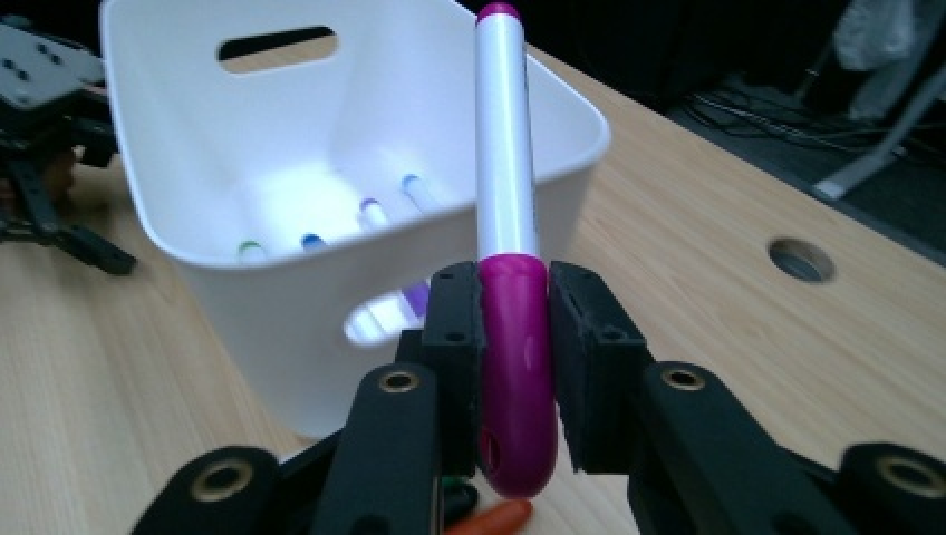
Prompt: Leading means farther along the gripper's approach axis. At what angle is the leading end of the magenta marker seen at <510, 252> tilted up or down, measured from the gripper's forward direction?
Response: Up by 45 degrees

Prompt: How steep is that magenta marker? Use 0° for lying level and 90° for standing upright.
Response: 15 degrees

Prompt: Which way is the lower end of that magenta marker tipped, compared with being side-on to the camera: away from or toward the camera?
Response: Toward the camera

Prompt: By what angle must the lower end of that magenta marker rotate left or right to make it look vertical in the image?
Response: Turn it left by 4 degrees

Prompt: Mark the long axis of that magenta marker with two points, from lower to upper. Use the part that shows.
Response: <526, 496> and <494, 3>

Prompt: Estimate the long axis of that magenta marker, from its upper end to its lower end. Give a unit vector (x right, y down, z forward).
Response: x=0.02, y=0.89, z=-0.46

